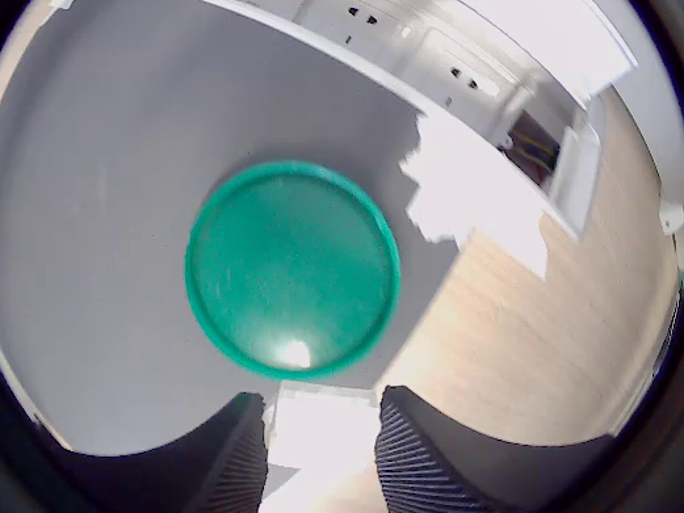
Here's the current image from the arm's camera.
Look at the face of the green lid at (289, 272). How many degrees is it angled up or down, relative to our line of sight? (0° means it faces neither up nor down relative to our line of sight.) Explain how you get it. Normal (right, down, forward): [0.08, 0.06, -0.99]
Result: 6 degrees down
